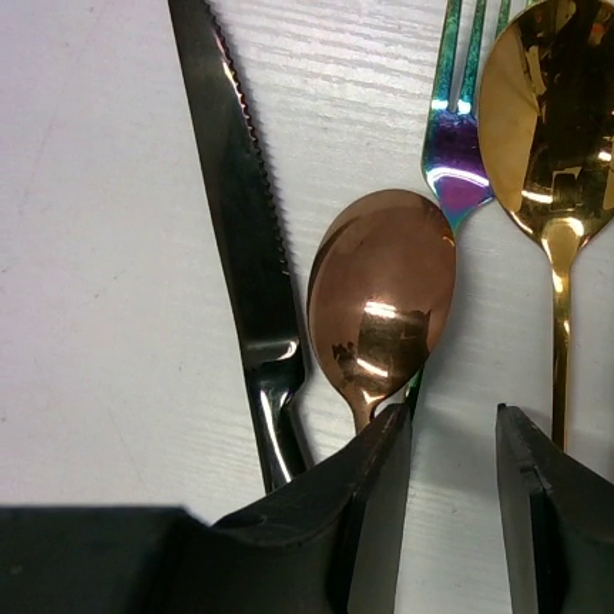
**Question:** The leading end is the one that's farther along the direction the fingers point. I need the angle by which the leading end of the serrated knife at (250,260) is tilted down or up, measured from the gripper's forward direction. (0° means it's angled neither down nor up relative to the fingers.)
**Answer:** 49 deg up

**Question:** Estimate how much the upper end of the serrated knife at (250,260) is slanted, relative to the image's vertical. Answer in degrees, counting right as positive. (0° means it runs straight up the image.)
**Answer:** -11

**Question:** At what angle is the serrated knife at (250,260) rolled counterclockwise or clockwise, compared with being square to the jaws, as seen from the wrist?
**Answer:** 11 deg counterclockwise

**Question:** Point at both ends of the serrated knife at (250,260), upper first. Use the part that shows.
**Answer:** (200,0) and (294,484)

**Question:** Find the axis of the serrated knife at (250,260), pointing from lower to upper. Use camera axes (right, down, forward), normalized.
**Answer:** x=-0.17, y=-0.98, z=-0.04

